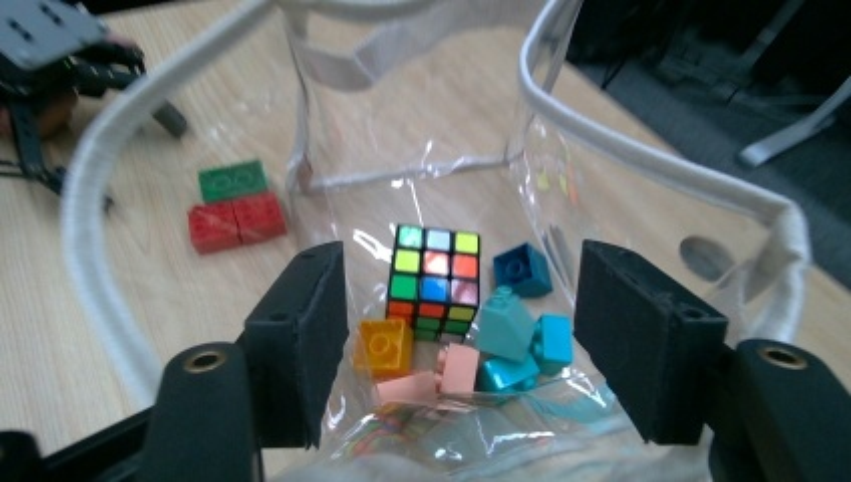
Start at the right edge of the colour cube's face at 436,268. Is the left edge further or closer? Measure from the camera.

Closer

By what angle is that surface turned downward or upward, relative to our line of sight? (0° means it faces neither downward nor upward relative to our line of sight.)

Upward by 31 degrees

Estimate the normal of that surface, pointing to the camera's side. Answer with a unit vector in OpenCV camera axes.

(0.10, -0.57, -0.82)

